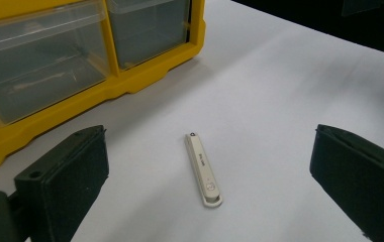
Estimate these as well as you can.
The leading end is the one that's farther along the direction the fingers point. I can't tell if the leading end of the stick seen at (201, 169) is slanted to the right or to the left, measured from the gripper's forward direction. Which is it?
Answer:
to the left
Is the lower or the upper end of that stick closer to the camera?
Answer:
the lower end
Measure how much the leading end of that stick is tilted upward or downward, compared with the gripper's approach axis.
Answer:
32 degrees upward
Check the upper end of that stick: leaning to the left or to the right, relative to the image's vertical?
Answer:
to the left
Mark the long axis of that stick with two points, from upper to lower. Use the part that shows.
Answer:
(189, 133) and (215, 207)
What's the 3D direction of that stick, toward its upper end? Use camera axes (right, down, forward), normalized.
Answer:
[-0.29, -0.73, 0.62]
